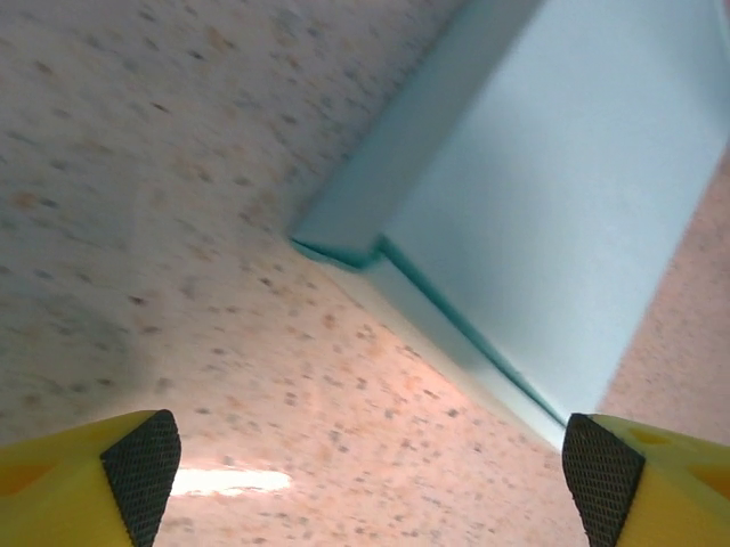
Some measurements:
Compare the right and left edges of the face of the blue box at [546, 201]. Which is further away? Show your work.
Normal (right, down, forward): (0.53, 0.14, -0.84)
Result: right
